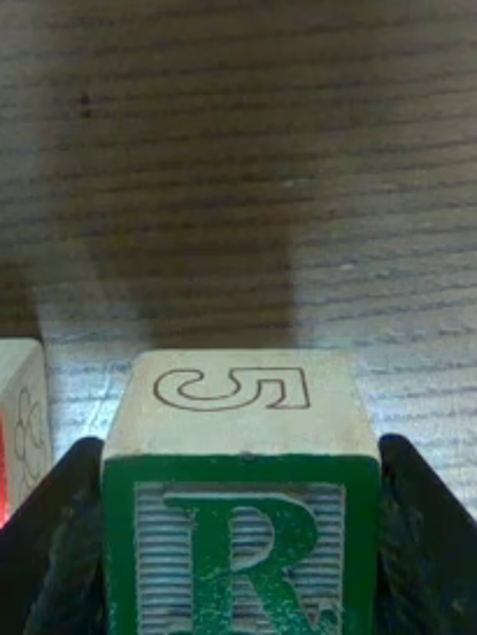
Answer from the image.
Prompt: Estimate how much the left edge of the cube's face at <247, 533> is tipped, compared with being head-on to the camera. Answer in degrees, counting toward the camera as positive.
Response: 2

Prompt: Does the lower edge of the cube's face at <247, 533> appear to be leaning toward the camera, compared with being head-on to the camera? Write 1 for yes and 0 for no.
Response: 0

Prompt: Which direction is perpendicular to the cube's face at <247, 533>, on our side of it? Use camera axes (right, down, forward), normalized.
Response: (0.03, 0.19, -0.98)

